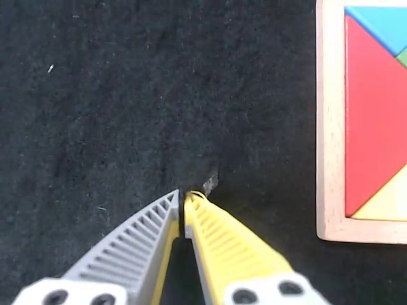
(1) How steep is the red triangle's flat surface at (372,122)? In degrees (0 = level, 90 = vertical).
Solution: 1°
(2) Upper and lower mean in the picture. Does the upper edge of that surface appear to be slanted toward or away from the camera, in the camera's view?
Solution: away from the camera
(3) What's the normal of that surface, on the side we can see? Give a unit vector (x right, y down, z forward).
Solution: x=-0.03, y=-0.10, z=-0.99
